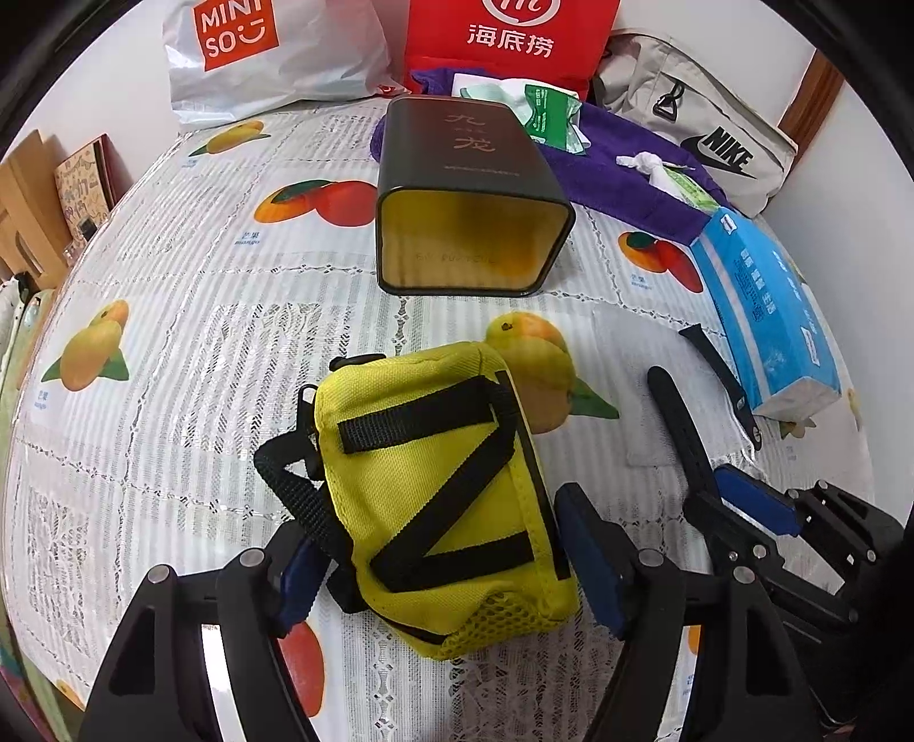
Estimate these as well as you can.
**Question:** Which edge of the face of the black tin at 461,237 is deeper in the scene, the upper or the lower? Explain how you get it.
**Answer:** Normal (right, down, forward): x=0.10, y=0.89, z=-0.45
Result: lower

